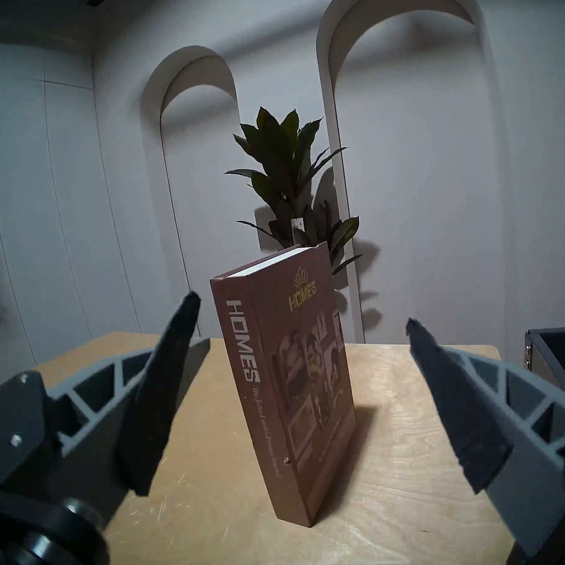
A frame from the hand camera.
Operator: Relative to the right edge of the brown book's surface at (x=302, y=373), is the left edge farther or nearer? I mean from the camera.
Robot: nearer
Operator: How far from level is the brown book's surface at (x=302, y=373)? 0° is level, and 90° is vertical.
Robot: 89 degrees
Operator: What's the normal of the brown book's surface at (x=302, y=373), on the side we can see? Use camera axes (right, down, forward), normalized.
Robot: x=0.86, y=-0.06, z=-0.51
